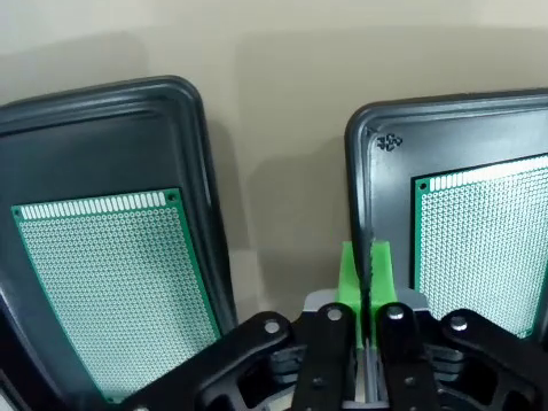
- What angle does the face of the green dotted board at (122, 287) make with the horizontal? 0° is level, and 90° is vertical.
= 1°
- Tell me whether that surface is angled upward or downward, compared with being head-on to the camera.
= down
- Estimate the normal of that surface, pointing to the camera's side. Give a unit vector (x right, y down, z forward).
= (0.07, 0.44, -0.89)
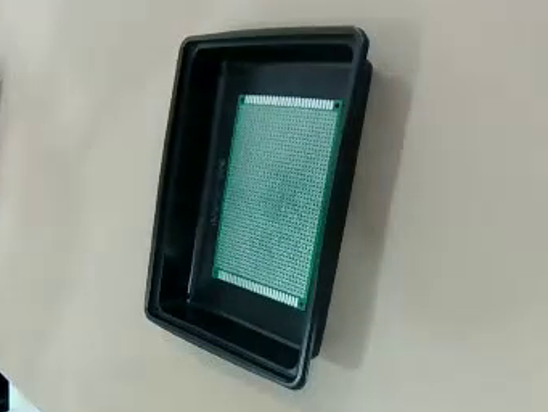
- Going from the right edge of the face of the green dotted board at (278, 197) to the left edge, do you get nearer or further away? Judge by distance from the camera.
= further away
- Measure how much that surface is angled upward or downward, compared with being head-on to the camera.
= up by 5°
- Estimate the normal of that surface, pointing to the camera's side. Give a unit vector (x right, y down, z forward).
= (-0.67, -0.05, -0.74)
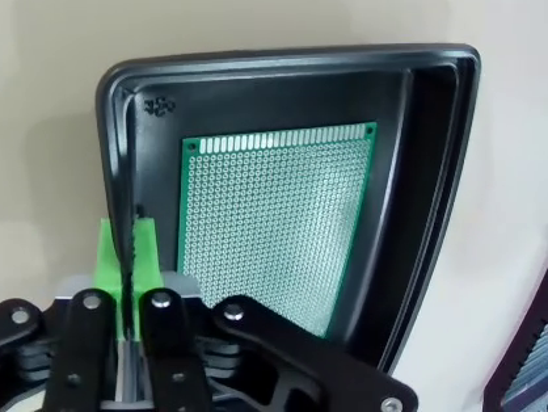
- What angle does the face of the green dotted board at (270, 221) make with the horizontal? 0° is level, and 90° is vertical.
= 3°
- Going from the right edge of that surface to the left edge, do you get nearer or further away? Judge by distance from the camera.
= nearer
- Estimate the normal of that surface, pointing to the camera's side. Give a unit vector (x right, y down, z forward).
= (0.37, 0.50, -0.78)
